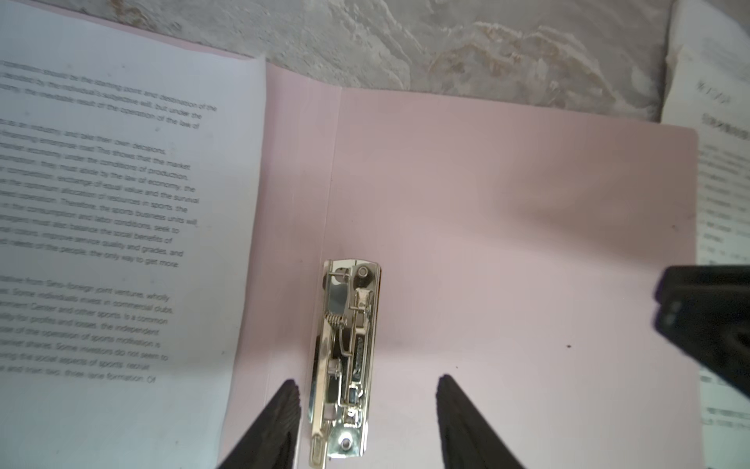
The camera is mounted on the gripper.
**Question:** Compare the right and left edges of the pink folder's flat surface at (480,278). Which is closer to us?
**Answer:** Left

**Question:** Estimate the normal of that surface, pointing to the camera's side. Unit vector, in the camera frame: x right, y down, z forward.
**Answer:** (0.18, -0.15, -0.97)

